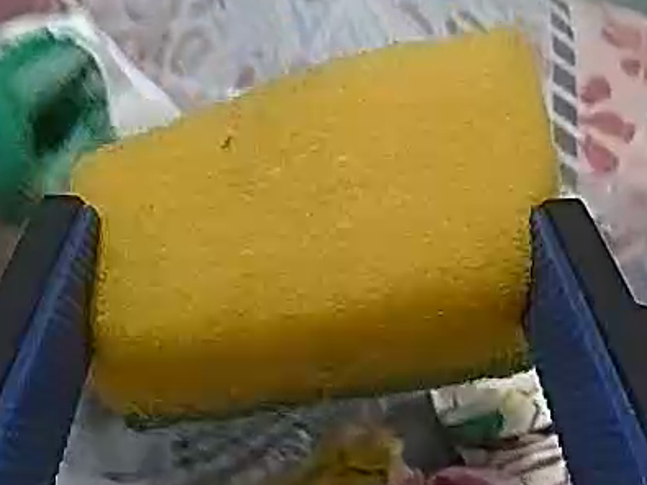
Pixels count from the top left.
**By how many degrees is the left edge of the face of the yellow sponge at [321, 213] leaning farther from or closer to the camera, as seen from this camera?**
farther by 9°

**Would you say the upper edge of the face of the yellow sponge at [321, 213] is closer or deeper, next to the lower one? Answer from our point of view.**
deeper

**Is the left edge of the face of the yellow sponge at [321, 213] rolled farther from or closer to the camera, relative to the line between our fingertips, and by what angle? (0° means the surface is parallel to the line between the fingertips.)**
farther by 9°

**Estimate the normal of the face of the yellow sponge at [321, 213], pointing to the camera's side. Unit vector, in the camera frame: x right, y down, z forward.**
[-0.14, -0.35, -0.93]

